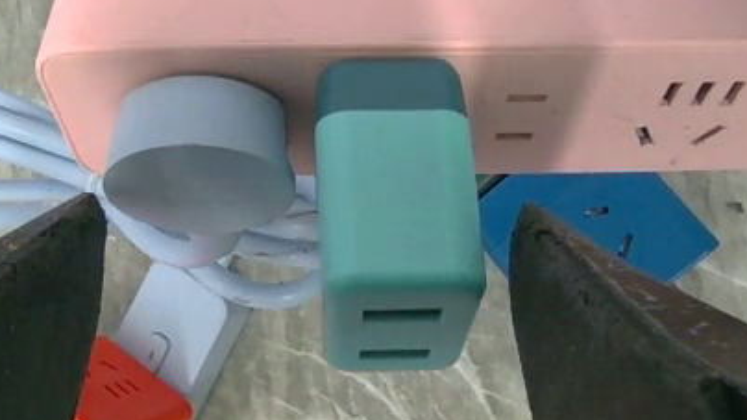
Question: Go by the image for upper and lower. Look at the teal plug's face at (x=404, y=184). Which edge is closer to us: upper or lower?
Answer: the lower edge

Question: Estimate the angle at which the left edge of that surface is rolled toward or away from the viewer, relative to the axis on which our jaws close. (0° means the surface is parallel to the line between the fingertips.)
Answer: 0°

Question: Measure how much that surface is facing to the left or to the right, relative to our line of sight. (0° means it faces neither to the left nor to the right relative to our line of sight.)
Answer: 4° to the right

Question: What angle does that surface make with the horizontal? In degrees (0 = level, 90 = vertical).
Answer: 32°

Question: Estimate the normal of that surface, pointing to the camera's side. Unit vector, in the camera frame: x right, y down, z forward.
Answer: x=0.03, y=-0.43, z=-0.90

